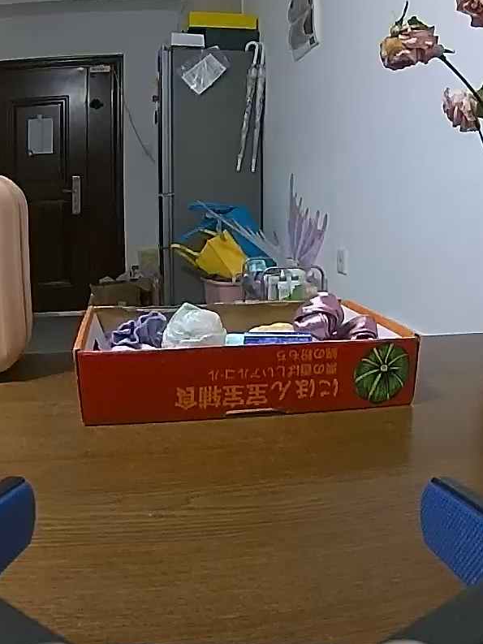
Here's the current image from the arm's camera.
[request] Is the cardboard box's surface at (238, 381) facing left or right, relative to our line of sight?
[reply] Right
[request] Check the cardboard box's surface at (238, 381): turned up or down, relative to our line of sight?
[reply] Down
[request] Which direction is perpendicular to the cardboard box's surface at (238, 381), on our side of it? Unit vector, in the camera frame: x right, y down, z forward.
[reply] [0.18, 0.24, -0.95]
